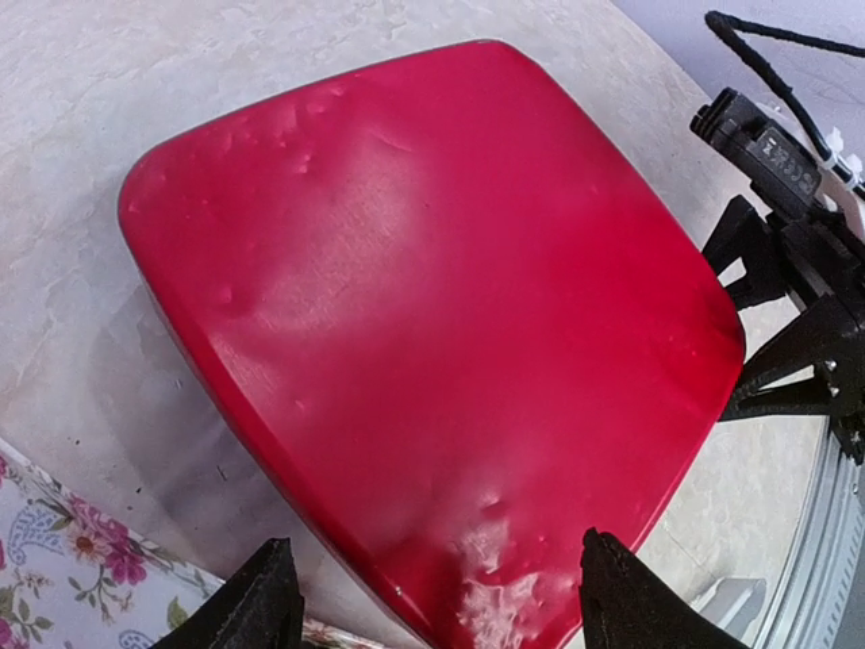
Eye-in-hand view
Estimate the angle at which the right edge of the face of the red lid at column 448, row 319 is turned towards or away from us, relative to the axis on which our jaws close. 21° away
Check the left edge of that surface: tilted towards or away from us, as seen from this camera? towards
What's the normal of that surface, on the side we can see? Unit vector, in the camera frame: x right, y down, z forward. [0.35, -0.33, -0.88]
